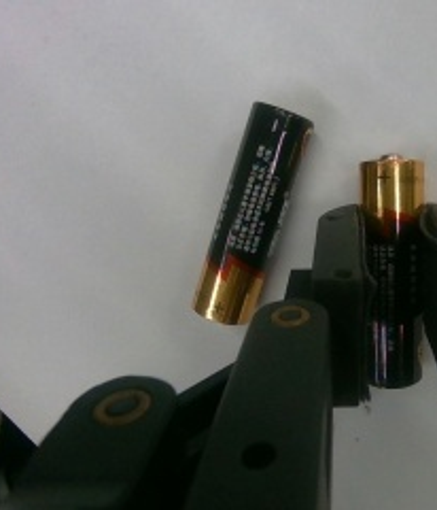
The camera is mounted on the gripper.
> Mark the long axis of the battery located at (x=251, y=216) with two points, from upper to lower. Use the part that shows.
(x=283, y=110) and (x=221, y=322)
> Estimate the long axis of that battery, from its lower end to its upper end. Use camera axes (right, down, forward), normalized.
(0.25, -0.93, -0.28)
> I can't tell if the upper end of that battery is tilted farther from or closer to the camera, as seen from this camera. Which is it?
Closer.
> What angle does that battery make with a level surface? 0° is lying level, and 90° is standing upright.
2°.
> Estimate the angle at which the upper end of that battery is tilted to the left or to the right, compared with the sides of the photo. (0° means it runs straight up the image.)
16° right.
